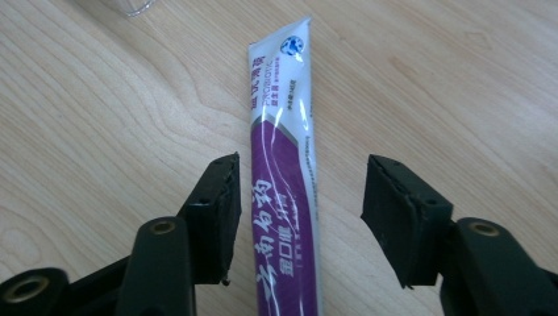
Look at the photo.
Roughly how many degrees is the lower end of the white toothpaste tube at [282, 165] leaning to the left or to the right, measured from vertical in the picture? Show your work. Ends: lower [288, 315]; upper [276, 18]
Result: Right by 2°.
